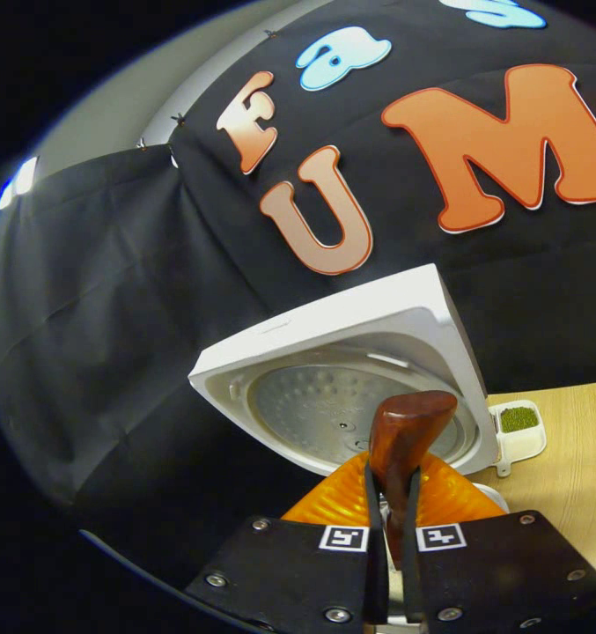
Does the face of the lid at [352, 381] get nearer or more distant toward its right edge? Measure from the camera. nearer
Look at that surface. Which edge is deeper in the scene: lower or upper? lower
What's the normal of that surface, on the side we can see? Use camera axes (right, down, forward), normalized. (-0.40, 0.56, -0.73)
